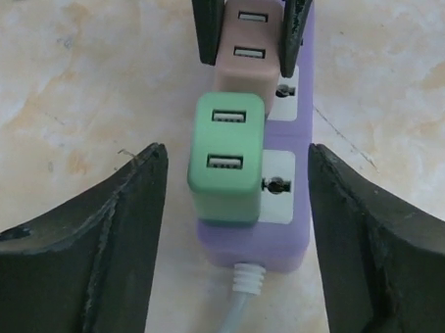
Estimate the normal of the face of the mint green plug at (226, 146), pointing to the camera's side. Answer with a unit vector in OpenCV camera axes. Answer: (-0.04, -0.36, -0.93)
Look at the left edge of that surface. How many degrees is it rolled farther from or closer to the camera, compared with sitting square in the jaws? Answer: Farther by 1°
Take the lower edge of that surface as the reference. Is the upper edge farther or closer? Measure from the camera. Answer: Farther
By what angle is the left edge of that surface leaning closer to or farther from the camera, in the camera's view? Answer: Farther by 2°
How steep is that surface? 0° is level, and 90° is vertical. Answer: 2°
